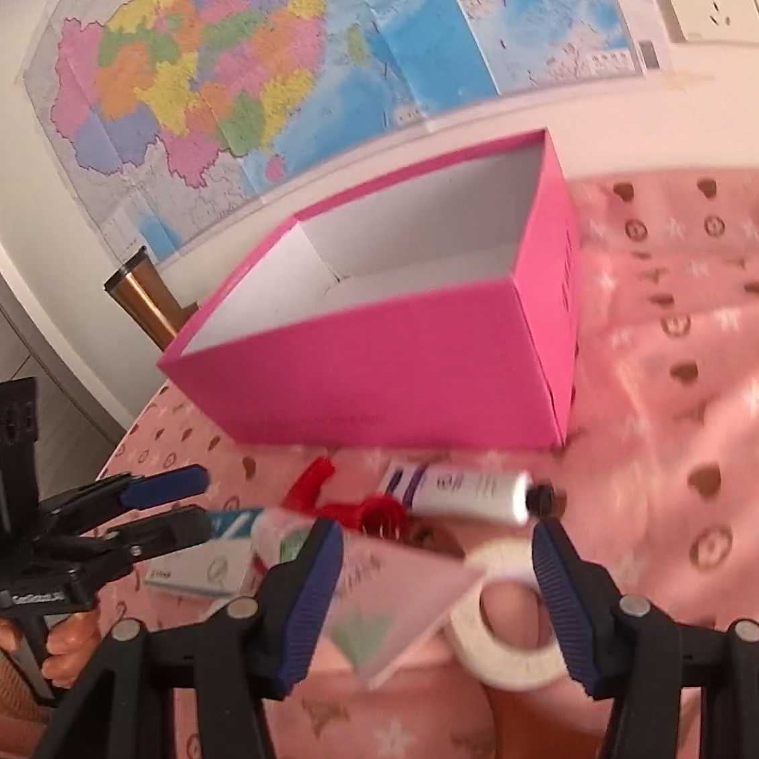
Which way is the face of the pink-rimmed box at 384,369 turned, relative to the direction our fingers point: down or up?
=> down
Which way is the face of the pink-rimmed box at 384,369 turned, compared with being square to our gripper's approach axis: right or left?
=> left
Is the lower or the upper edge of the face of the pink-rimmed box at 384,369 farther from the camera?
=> lower
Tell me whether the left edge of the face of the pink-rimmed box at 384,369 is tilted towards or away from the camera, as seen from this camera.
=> away
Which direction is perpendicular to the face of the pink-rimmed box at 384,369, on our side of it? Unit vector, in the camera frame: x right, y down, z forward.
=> [-0.35, 0.74, -0.58]
